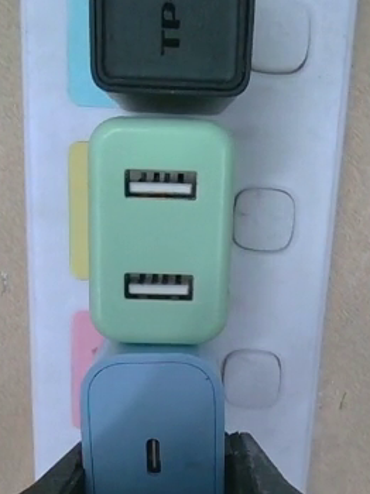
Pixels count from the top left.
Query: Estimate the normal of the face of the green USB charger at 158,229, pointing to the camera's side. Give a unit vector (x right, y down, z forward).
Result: [0.10, 0.05, -0.99]
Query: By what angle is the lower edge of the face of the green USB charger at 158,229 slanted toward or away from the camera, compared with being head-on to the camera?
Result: away from the camera by 1 deg
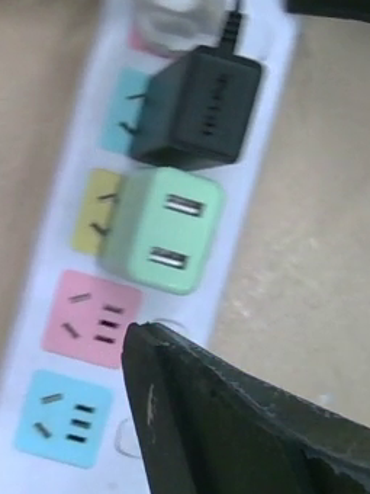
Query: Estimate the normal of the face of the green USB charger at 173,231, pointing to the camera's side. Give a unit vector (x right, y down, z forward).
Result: [0.32, 0.06, -0.95]
